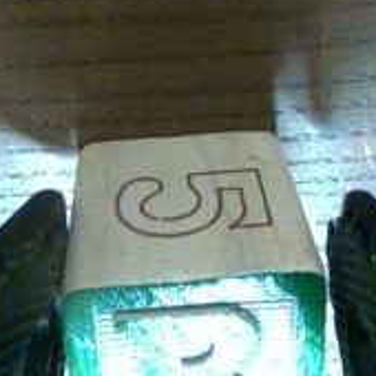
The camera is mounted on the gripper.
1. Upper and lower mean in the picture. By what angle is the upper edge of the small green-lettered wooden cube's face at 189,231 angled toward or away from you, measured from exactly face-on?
45 degrees away from me
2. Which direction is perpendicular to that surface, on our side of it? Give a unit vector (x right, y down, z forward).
(-0.08, -0.74, -0.66)
